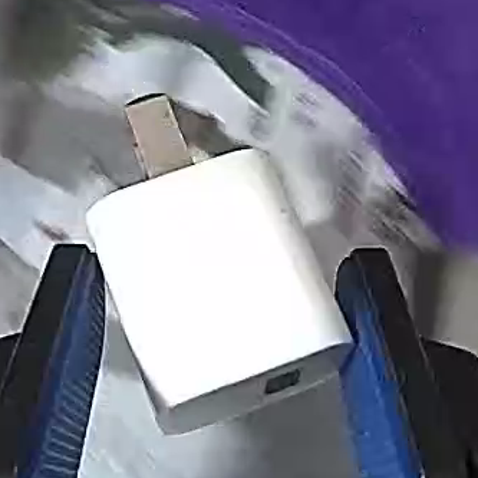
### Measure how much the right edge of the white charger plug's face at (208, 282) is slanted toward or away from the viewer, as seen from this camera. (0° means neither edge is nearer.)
7° toward

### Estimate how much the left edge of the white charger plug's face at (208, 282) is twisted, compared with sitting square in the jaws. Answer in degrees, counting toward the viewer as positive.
-6

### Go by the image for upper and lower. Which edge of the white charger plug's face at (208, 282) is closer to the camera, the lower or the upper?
lower

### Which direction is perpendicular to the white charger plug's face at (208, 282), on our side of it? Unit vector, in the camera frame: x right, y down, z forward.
(-0.09, -0.28, -0.96)

